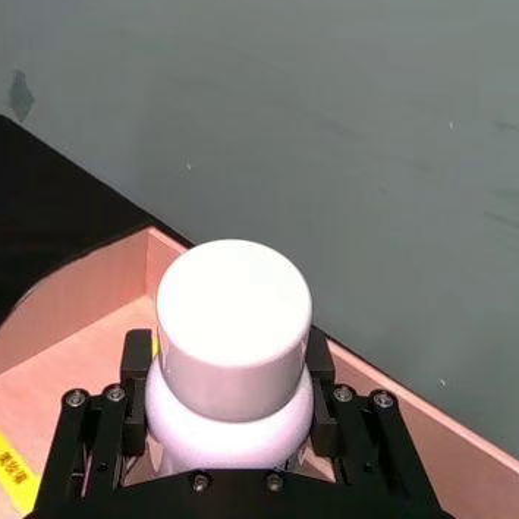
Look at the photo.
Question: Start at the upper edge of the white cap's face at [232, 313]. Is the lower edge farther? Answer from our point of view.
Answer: nope

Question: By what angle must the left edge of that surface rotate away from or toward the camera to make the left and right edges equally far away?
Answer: turn it away from the camera by 1 deg

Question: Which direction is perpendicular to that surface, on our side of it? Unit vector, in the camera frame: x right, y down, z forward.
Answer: x=0.04, y=-0.71, z=-0.71

